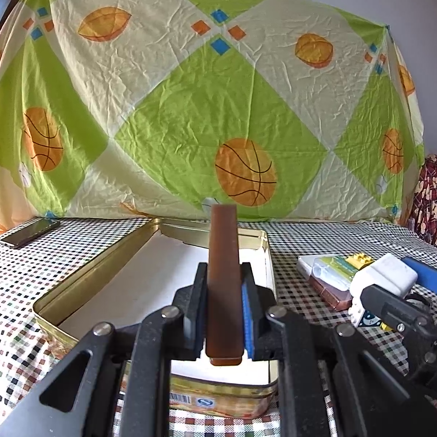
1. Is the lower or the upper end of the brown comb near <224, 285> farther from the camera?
Upper
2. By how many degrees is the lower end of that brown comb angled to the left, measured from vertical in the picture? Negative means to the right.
-1
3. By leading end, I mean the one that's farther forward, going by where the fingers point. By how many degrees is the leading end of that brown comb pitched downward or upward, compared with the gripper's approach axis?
31° up
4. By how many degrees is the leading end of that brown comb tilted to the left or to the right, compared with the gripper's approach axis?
1° left
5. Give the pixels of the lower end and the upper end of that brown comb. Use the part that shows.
<225, 365> and <222, 204>
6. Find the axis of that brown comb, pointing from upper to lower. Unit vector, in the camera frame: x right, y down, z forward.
[0.00, 0.75, -0.67]
